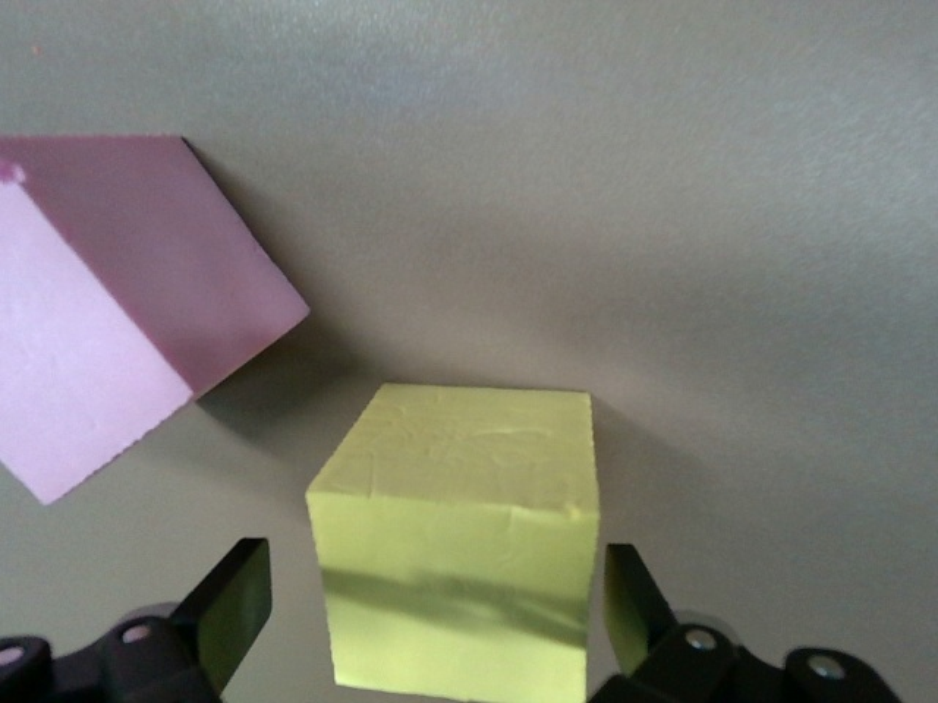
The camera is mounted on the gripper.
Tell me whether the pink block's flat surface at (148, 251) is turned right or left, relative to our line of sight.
right
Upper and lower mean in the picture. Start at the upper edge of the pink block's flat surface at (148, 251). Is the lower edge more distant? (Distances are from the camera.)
no
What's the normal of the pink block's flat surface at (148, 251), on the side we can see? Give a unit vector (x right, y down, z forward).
x=0.81, y=-0.48, z=-0.34
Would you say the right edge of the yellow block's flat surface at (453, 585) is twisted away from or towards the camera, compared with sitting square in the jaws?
towards
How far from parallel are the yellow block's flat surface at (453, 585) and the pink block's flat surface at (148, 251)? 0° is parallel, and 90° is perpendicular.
89°
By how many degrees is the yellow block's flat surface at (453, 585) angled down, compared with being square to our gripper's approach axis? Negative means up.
15
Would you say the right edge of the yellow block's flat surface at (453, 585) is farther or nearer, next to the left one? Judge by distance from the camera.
nearer
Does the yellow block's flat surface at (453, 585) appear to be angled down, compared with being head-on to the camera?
yes
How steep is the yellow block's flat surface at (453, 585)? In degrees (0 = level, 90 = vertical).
1°
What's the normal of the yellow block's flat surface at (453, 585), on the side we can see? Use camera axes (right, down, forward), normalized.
x=-0.17, y=0.33, z=-0.93
